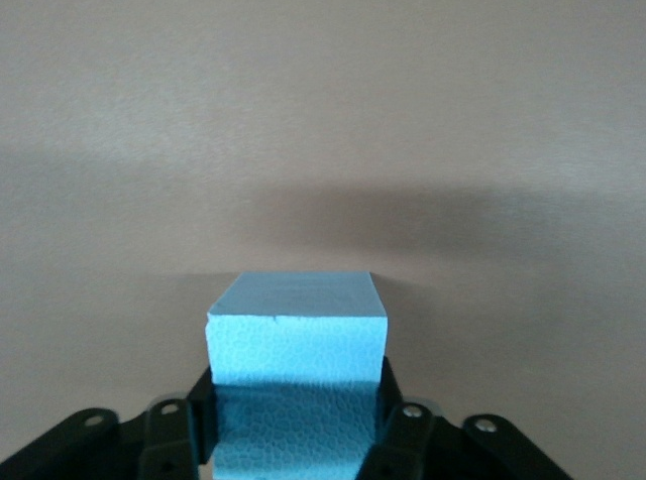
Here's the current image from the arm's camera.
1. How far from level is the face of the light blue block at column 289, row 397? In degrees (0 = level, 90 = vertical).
1°
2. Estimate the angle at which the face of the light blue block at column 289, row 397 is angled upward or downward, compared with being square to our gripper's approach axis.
5° down
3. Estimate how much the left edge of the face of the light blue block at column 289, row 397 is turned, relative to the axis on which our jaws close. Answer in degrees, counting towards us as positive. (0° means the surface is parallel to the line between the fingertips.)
1
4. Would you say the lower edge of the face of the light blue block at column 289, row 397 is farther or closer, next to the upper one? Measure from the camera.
Farther
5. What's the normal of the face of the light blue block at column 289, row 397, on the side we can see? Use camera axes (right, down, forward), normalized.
[0.00, 0.17, -0.98]
